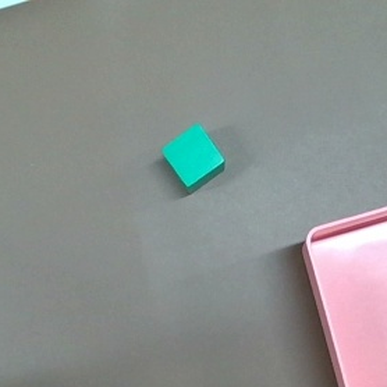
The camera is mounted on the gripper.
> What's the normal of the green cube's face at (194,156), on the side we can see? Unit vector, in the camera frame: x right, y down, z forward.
(-0.10, -0.11, -0.99)
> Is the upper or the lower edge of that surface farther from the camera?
upper
